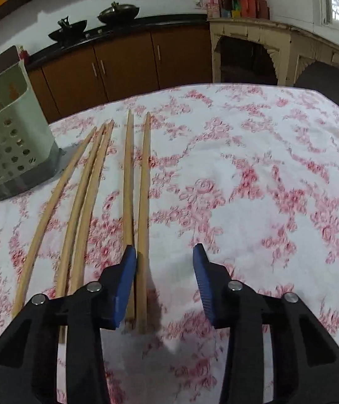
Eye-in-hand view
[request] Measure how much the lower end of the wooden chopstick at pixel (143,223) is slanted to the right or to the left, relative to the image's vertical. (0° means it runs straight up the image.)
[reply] 2 deg to the left
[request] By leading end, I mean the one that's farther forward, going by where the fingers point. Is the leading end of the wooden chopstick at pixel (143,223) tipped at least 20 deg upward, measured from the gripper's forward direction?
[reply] Yes
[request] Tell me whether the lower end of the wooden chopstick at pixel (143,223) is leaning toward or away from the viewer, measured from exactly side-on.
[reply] Toward the viewer
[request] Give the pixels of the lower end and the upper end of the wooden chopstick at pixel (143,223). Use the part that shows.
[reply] (142,333) and (148,112)
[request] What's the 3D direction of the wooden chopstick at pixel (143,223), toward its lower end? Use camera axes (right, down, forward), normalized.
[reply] x=0.05, y=0.79, z=-0.61
